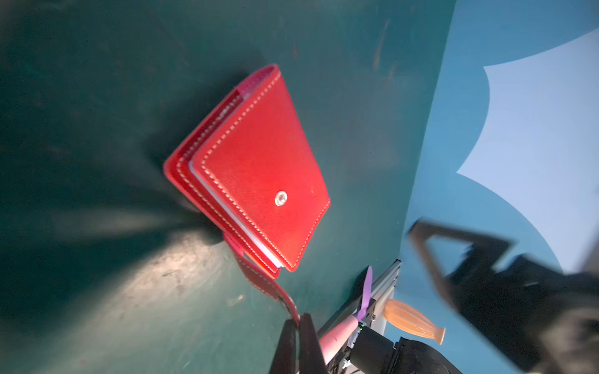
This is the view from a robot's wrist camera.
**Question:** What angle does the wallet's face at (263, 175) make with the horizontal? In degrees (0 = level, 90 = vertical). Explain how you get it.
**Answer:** Normal (right, down, forward): (0.75, 0.14, -0.64)
Up: (0.76, 0.21, -0.62)
Result: 4°

